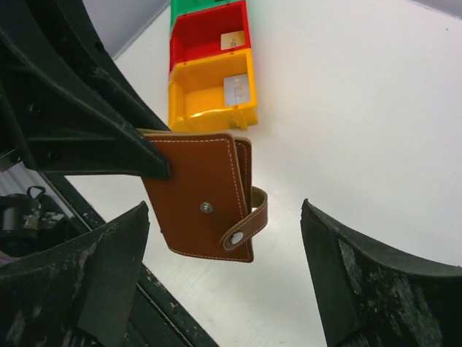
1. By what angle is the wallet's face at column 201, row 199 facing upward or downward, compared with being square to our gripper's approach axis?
Upward by 17 degrees.
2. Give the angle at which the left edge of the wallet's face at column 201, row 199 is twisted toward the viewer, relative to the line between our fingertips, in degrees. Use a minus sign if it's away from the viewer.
-14
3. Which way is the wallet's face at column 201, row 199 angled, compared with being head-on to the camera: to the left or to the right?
To the left.
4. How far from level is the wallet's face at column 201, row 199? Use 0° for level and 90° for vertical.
51 degrees.
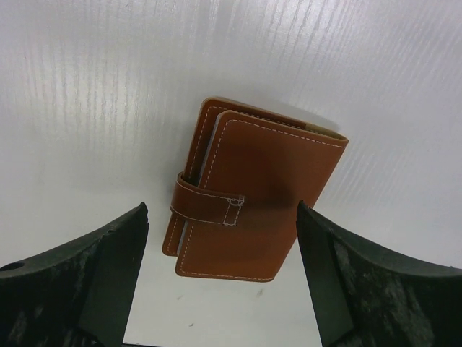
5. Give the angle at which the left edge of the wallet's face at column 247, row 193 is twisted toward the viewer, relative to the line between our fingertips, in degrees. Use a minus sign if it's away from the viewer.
10
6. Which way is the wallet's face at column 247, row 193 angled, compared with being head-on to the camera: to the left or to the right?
To the right.
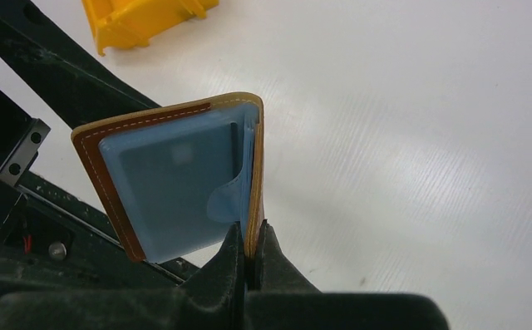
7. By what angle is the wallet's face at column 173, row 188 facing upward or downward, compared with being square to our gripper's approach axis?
Upward by 5 degrees.
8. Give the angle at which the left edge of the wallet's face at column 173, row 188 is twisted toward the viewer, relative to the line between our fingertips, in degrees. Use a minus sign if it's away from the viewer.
17
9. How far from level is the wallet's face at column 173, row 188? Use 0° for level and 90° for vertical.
51 degrees.
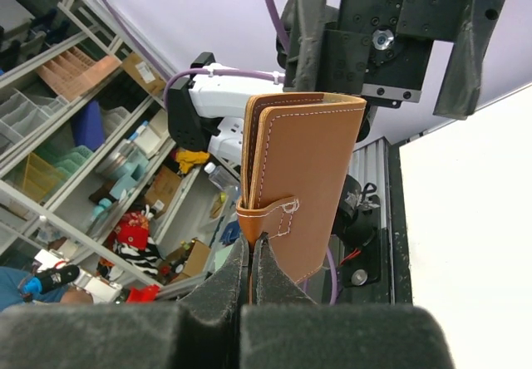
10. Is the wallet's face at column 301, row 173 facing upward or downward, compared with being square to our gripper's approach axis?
Upward.
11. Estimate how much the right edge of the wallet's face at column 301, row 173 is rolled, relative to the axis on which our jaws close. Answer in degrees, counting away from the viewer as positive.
40
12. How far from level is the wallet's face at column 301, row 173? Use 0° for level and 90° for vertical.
70 degrees.
